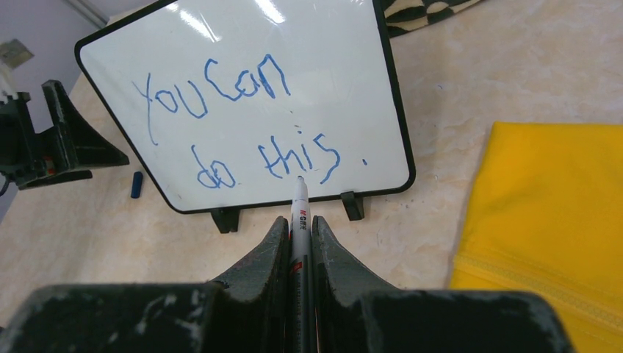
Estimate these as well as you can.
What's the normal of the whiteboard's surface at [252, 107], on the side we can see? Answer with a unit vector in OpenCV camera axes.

x=-0.29, y=0.53, z=-0.80

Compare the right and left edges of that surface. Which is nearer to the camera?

right

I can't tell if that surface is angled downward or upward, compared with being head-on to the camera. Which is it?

down

